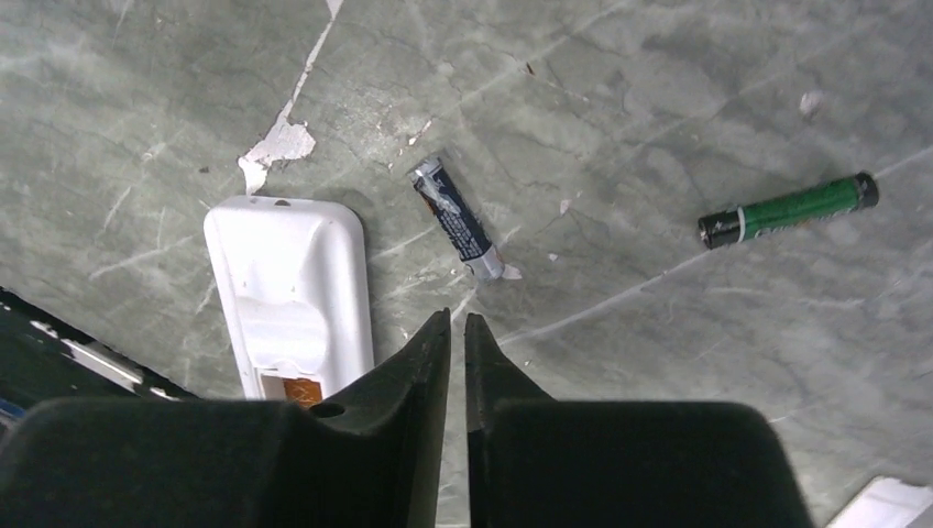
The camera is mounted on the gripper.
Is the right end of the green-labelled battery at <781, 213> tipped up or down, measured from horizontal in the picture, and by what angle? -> 16 deg up
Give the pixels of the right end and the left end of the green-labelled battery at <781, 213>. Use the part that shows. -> <877, 186> and <700, 236>
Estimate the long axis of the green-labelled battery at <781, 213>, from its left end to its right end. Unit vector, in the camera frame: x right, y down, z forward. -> [0.91, -0.28, -0.29]
